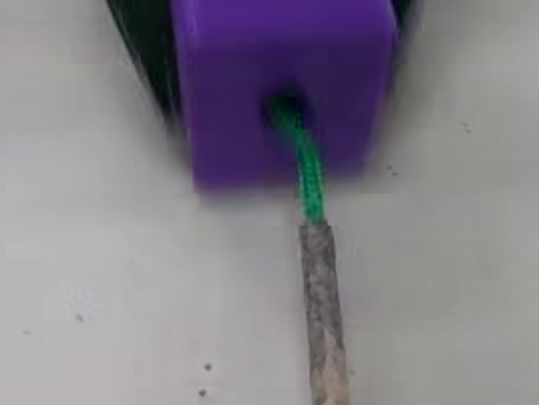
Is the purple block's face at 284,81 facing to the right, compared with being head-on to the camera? yes
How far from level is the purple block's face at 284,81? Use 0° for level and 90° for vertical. 89 deg
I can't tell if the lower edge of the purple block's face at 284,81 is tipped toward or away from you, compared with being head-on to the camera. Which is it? away
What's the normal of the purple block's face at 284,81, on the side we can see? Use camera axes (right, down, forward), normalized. (0.14, 0.76, -0.64)
